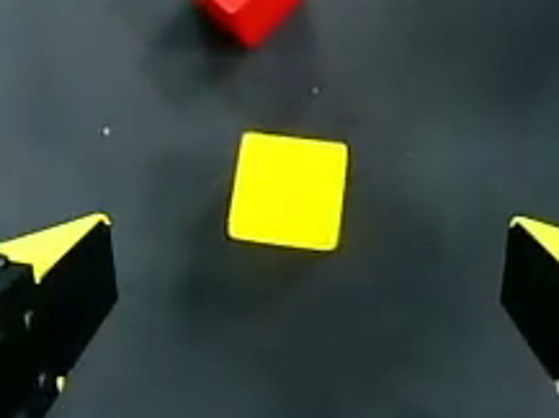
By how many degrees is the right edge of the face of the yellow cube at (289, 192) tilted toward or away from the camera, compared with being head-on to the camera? 6° toward
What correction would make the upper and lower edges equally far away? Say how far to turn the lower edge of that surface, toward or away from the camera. turn it 5° away from the camera
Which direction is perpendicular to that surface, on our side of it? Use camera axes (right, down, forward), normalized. (-0.12, -0.05, -0.99)
